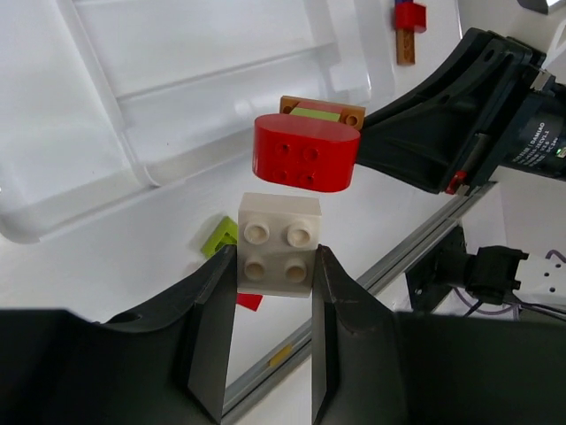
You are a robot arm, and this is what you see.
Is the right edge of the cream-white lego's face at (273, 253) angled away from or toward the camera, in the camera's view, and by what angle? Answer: toward the camera by 3°
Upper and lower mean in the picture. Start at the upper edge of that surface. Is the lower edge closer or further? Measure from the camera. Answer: further
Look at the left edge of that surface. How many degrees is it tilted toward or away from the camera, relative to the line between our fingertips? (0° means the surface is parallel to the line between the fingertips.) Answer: away from the camera by 1°
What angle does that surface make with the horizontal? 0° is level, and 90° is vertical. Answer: 41°
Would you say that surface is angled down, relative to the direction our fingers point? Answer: no
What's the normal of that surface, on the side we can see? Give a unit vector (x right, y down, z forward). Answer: (-0.03, 0.33, -0.94)
